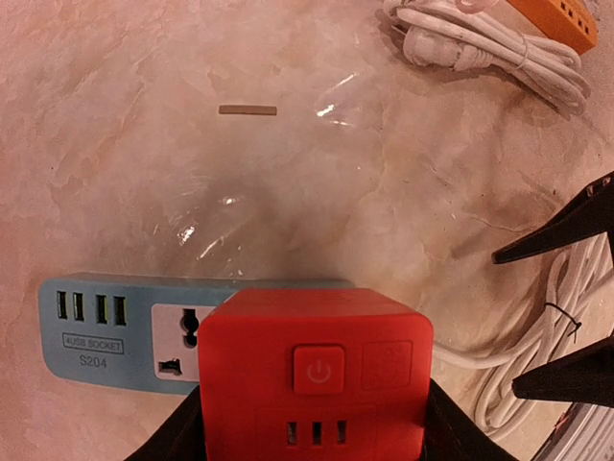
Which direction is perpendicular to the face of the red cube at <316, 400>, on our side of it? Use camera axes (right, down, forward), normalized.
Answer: [0.04, -0.09, -0.99]
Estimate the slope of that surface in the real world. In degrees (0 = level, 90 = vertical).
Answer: 7 degrees
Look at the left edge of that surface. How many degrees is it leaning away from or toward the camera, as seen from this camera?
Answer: 4 degrees toward the camera
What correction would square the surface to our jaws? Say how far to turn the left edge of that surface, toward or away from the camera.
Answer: turn it 3 degrees away from the camera
